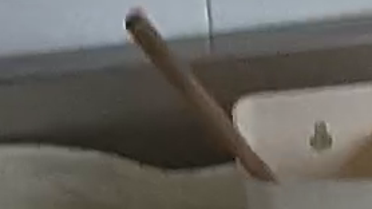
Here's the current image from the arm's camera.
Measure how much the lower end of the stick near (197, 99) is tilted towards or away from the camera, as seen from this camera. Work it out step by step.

Ends: lower (269, 183); upper (129, 13)
Axis, upper to lower (right, down, forward): (0.51, 0.59, 0.62)
Result: away from the camera by 40 deg

